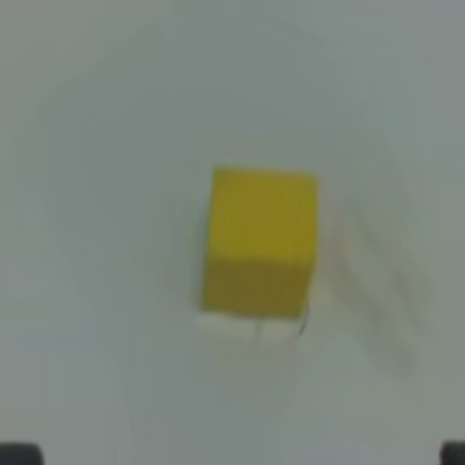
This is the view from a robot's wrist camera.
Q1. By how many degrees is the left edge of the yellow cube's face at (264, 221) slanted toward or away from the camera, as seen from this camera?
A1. Toward the camera by 4°.

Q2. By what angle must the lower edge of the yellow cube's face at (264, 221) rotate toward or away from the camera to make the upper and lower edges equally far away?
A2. Turn it away from the camera by 31°.

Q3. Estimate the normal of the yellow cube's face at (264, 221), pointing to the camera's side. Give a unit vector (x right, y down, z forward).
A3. [0.04, -0.50, -0.86]

